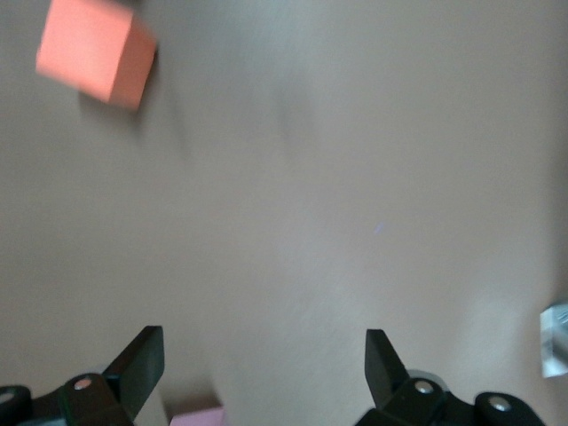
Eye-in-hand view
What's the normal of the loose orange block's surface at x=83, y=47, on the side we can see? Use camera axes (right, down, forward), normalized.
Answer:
(0.03, 0.14, -0.99)
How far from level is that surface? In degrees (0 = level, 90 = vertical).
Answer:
1 degree
